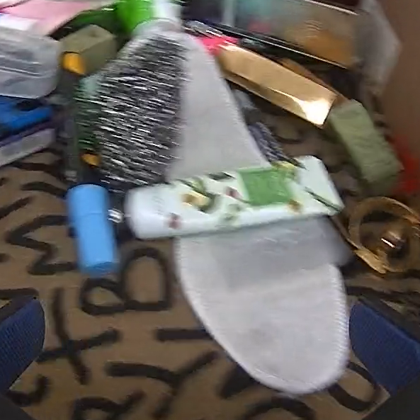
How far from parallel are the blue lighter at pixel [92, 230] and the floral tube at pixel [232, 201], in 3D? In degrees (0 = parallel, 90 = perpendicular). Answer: 89 degrees
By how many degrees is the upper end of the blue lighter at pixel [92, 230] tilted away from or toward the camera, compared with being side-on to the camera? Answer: 25 degrees away
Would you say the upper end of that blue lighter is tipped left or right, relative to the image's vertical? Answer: left
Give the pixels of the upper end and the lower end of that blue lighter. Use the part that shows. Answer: [85, 183] and [99, 276]
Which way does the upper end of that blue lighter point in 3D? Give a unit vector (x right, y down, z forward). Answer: [-0.23, -0.88, 0.41]
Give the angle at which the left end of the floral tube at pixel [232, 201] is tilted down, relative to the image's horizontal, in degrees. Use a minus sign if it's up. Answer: 9
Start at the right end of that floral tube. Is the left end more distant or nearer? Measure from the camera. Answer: nearer
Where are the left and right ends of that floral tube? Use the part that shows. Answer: [124, 218] and [339, 183]
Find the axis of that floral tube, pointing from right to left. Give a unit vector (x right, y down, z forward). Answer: [-0.95, 0.16, -0.26]
